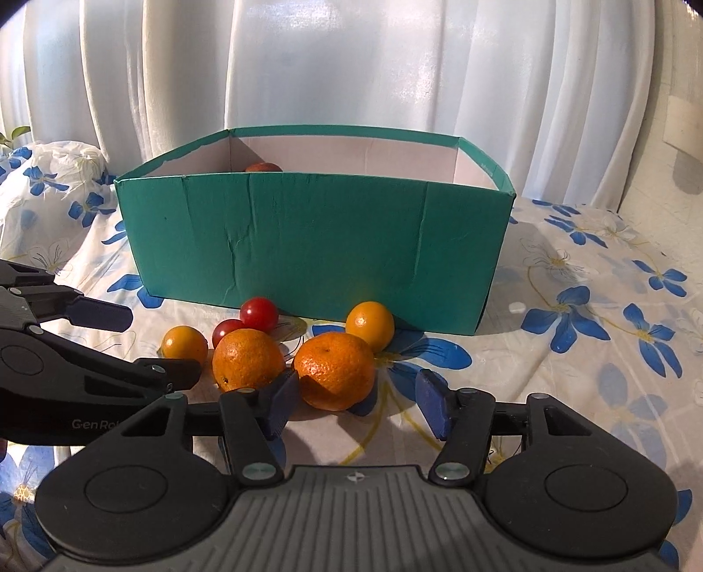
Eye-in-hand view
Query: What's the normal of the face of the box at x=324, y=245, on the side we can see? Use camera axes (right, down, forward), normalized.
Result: x=-0.14, y=0.58, z=-0.80
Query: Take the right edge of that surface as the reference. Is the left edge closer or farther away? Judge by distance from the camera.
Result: Farther away.
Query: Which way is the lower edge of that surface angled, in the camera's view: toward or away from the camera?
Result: Away.
